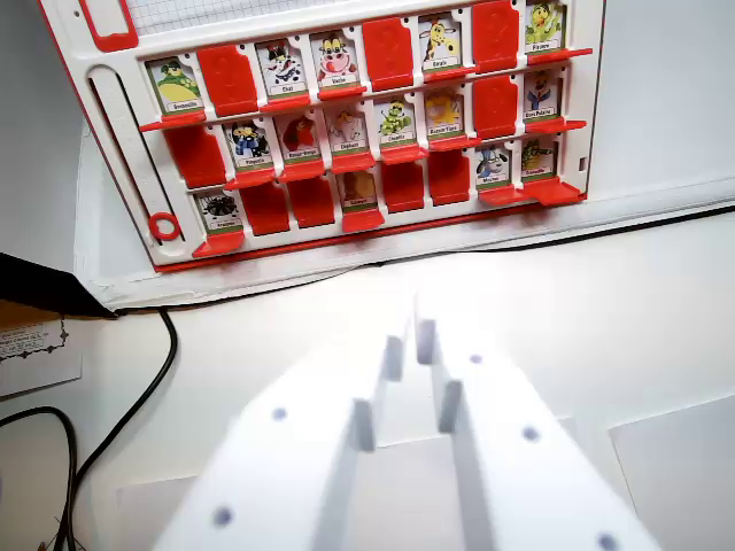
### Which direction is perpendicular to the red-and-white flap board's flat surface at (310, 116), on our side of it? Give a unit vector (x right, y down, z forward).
(0.08, 0.48, -0.87)

